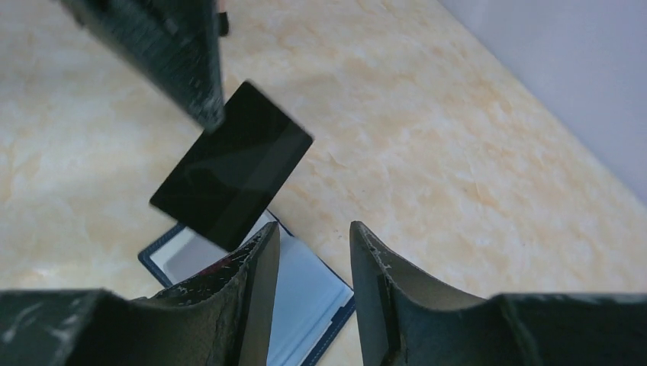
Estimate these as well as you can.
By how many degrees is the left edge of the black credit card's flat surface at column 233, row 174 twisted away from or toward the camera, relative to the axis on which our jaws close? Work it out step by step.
Normal (right, down, forward): x=0.44, y=0.06, z=-0.90
Line between the fingertips: x=1.00, y=0.01, z=0.01
Result: 25 deg toward
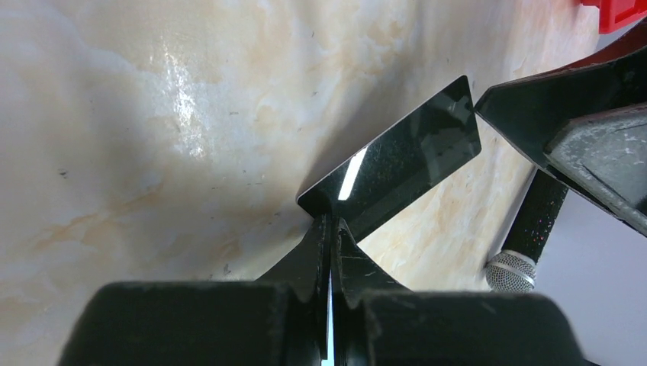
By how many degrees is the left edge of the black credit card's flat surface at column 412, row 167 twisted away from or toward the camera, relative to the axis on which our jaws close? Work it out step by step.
Normal (right, down, forward): x=0.30, y=0.36, z=-0.88
Line between the fingertips: x=1.00, y=0.00, z=-0.02
Result: 18 deg toward
